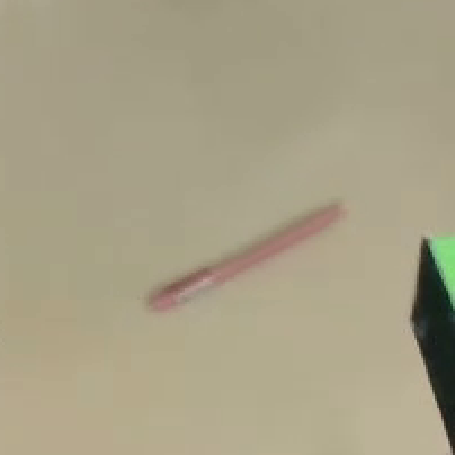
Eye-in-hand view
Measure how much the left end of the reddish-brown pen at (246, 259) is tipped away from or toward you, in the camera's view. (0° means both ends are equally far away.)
Away from me by 2°
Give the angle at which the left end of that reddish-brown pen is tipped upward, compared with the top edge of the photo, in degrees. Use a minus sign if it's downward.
-27
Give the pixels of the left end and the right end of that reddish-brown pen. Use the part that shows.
(149, 307) and (342, 209)
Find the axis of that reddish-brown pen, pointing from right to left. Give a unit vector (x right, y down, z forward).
(-0.89, 0.45, 0.03)
